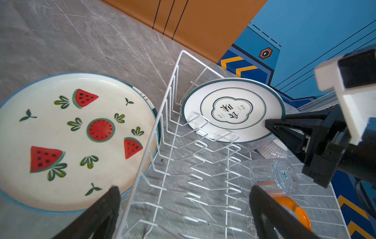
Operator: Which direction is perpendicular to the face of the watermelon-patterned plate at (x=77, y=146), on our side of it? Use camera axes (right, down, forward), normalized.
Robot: (0.51, -0.46, -0.73)
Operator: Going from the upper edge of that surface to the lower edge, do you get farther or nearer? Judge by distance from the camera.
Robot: Nearer.
